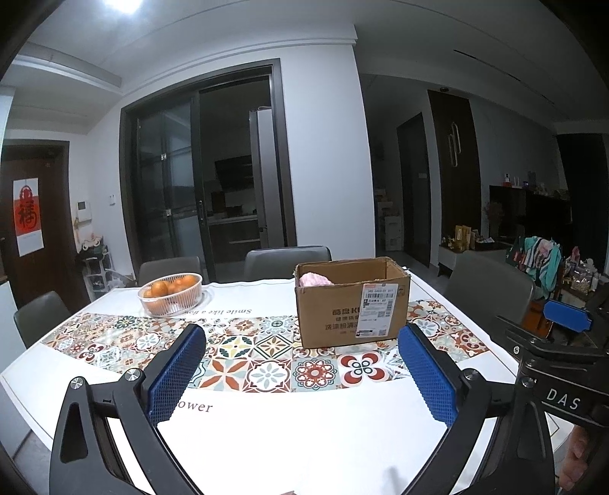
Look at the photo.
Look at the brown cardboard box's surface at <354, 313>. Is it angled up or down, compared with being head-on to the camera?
Down
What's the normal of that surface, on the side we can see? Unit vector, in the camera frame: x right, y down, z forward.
[0.01, 0.25, -0.97]
